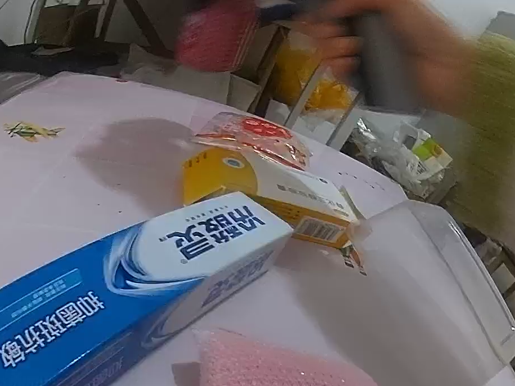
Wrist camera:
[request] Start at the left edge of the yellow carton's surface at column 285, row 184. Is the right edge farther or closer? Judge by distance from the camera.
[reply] farther
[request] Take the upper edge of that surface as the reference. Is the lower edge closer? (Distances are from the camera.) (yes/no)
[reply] yes
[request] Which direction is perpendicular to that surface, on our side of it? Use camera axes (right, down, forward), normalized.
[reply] x=0.39, y=-0.80, z=-0.45
